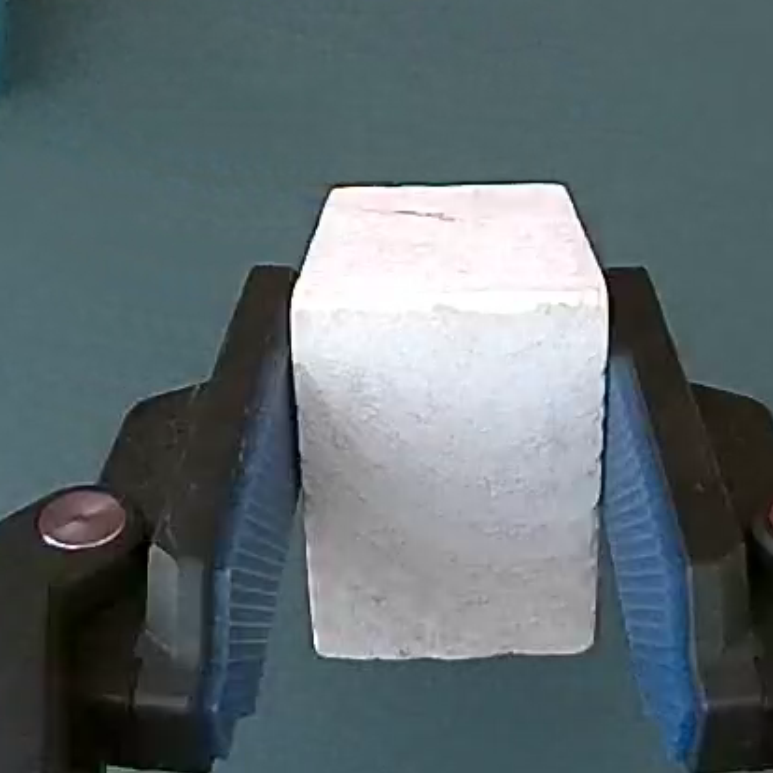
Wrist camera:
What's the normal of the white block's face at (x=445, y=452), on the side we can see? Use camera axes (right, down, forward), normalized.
x=-0.10, y=0.38, z=-0.92
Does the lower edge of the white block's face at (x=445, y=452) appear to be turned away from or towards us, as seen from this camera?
Away.
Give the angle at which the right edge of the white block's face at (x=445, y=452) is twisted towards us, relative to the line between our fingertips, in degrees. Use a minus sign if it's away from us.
3
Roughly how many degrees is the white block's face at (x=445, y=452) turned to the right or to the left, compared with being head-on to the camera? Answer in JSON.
{"direction": "left", "degrees": 3}
